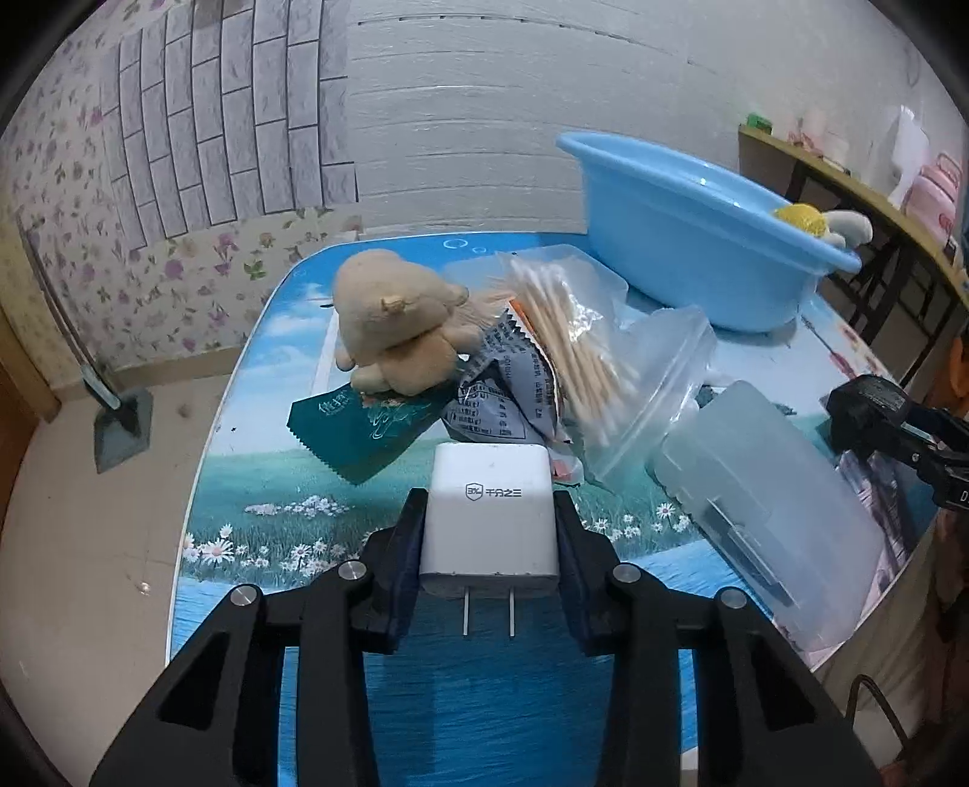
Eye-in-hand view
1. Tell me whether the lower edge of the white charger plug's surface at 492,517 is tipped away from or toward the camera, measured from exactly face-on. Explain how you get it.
Normal (right, down, forward): [0.00, -0.67, -0.75]
Result: toward the camera
